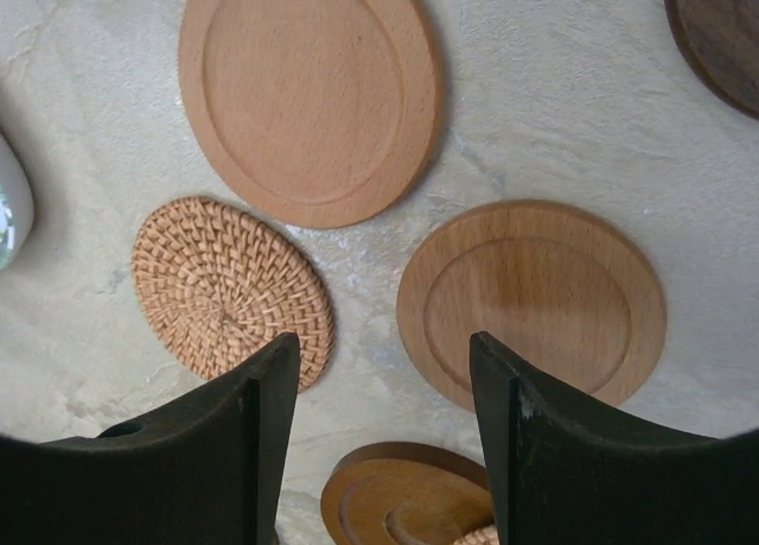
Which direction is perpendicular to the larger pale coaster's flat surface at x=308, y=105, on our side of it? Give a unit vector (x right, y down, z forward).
x=-0.32, y=0.43, z=-0.84
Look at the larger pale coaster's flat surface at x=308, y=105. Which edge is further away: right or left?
Left
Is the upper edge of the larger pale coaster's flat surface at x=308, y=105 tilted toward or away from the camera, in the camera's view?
Toward
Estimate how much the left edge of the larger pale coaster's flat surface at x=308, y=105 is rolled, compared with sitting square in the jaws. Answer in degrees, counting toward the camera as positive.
-18
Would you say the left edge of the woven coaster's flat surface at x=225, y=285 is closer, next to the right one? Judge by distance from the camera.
No
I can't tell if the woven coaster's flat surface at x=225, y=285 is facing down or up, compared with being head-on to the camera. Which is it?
Down
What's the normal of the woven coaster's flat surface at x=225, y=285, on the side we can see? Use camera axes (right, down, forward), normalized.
x=-0.32, y=0.43, z=-0.84
